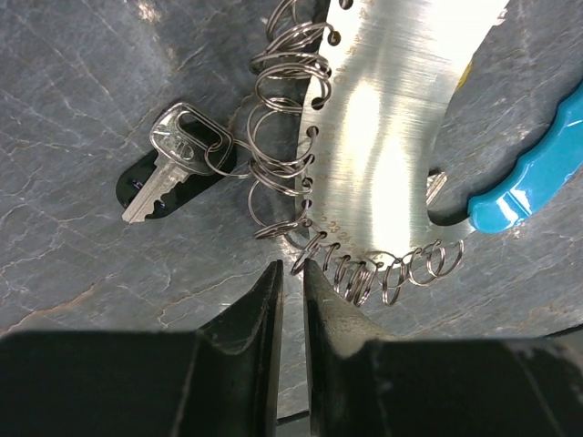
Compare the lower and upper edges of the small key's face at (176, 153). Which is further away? The lower edge
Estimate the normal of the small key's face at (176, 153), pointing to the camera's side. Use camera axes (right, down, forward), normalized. x=0.08, y=0.58, z=-0.81
